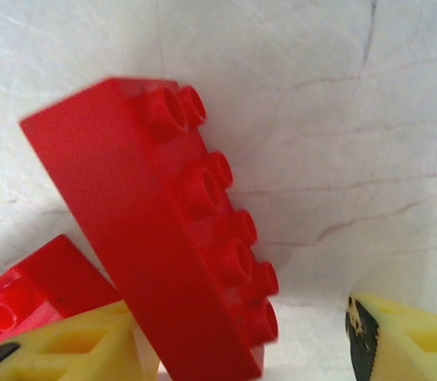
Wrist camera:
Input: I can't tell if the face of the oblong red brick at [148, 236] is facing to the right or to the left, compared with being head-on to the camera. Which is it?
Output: left
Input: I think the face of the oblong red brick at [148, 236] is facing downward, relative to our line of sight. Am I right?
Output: yes
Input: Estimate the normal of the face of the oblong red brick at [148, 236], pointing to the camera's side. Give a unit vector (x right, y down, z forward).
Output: (-0.12, 0.28, -0.95)
